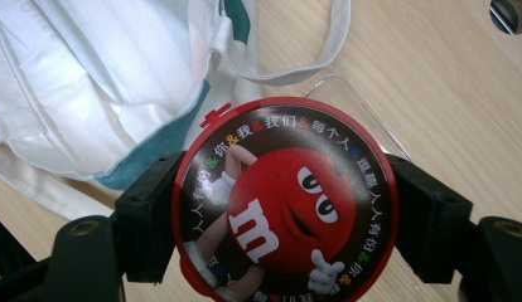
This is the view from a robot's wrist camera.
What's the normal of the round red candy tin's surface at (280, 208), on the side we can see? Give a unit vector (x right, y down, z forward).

[0.02, 0.01, -1.00]

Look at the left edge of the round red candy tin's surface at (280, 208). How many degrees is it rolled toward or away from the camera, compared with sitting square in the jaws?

1° away

